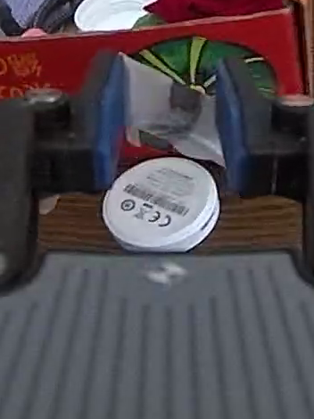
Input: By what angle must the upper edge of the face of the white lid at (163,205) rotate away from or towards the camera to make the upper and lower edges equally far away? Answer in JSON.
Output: {"turn": "towards", "degrees": 37}
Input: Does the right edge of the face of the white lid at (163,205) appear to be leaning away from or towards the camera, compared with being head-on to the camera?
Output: Towards.
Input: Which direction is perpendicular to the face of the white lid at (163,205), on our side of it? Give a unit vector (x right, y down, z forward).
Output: (-0.24, -0.59, -0.77)
